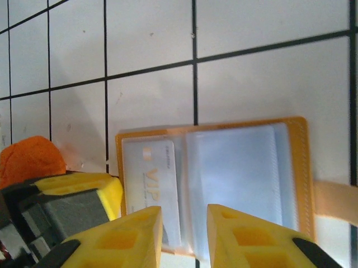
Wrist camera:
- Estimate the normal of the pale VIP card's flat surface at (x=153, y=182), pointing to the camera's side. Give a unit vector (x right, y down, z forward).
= [-0.49, 0.00, -0.87]
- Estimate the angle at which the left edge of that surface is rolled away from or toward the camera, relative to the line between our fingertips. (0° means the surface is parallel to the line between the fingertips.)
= Away from the camera by 29°
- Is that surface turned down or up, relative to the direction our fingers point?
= Up
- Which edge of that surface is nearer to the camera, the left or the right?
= The right edge
